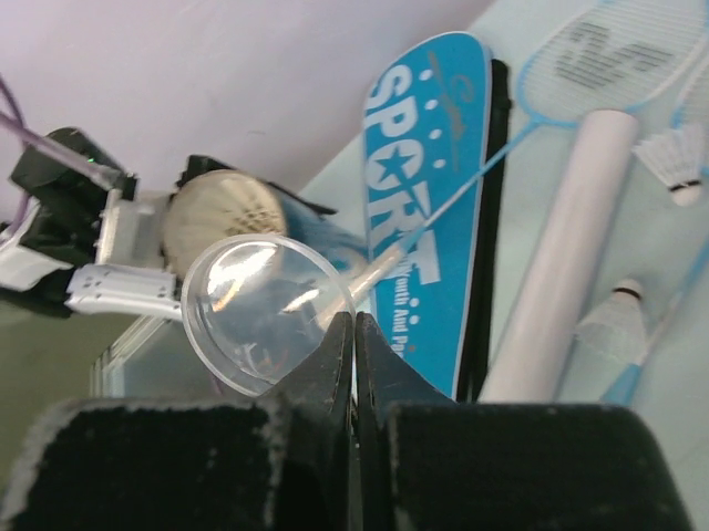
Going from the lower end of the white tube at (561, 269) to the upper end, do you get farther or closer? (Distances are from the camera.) farther
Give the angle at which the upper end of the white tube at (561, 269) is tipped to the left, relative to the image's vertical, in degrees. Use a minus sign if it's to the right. -19
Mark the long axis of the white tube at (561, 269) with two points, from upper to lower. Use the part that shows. (616, 110) and (510, 413)
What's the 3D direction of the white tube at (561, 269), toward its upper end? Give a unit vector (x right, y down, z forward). x=0.40, y=-0.90, z=0.16
